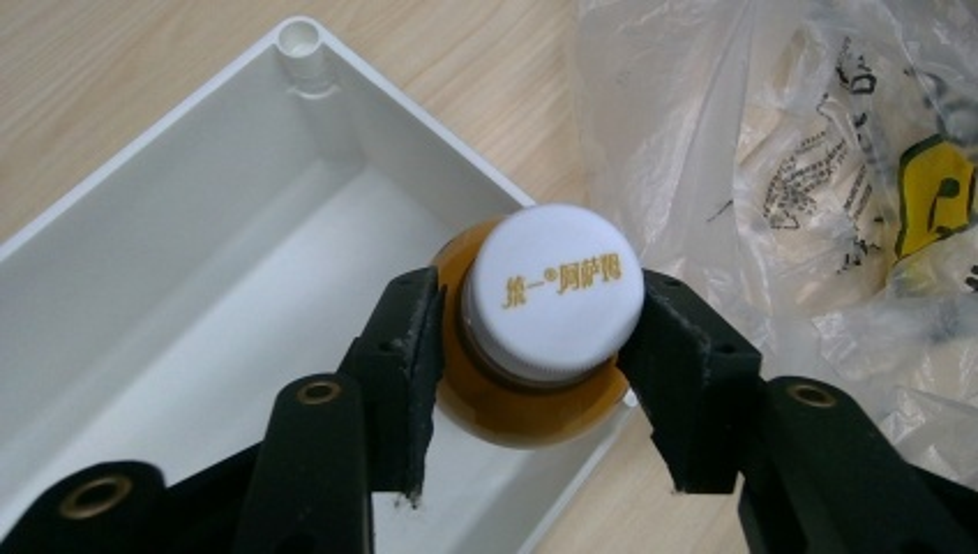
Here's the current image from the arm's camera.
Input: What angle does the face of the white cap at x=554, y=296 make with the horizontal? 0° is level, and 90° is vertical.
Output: 6°.
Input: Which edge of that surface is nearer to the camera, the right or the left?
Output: The left edge.
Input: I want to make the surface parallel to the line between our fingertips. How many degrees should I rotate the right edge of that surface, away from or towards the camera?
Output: Turn it 7° towards the camera.
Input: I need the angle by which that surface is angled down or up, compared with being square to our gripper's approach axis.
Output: 30° up.
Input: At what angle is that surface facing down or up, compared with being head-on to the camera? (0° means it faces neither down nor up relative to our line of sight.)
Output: 10° up.
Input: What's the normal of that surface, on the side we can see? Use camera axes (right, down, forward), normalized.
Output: x=0.13, y=-0.21, z=-0.97
